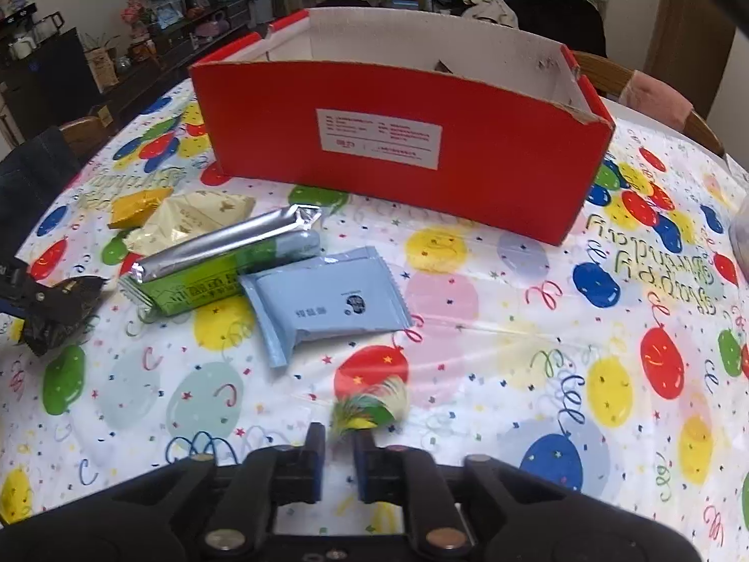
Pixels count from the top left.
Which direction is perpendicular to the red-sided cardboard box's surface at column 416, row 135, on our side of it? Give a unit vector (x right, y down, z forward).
x=-0.30, y=0.78, z=-0.55
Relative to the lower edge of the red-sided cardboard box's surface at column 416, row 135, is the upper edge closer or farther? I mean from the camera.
closer
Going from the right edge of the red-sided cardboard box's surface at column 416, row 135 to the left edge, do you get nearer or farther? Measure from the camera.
farther
